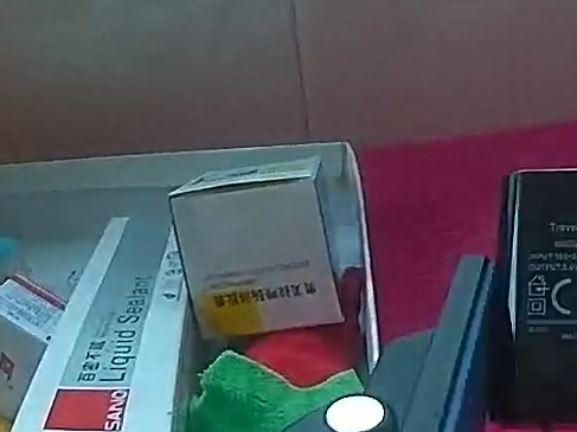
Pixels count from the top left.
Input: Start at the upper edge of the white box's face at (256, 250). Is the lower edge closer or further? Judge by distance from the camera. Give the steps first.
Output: Normal (right, down, forward): x=-0.06, y=0.14, z=-0.99
Result: further
